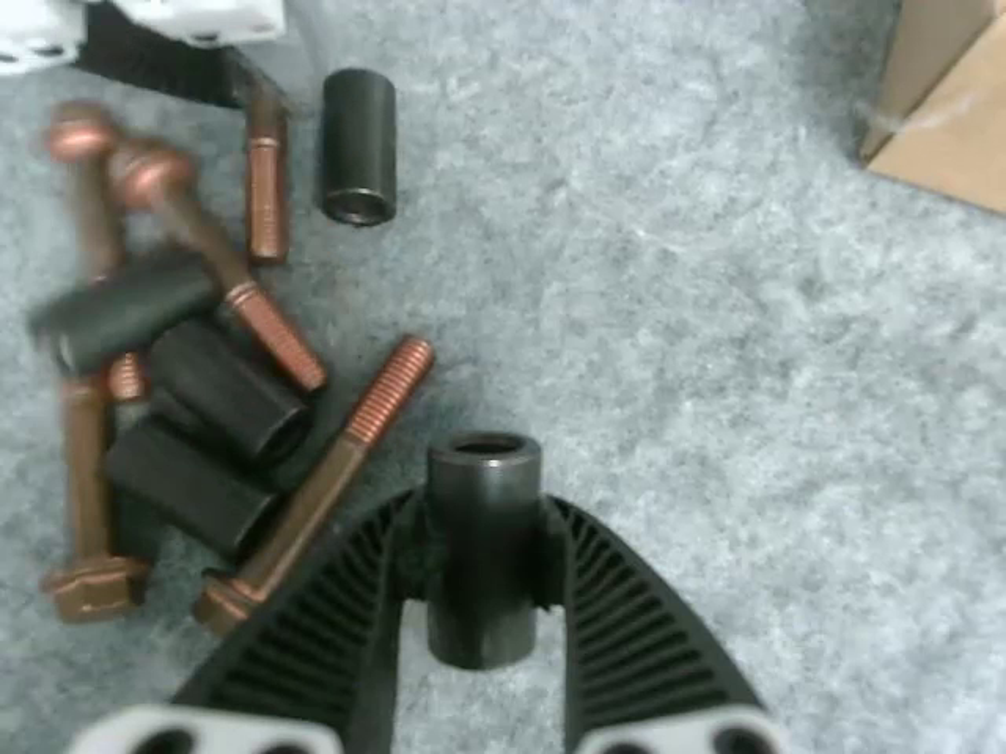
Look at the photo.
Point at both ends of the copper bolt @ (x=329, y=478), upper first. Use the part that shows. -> (x=425, y=340) and (x=219, y=635)
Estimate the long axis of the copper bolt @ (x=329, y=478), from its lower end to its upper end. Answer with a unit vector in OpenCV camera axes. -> x=0.52, y=-0.81, z=0.28
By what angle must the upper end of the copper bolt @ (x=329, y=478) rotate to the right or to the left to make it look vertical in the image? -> turn it to the left by 35 degrees
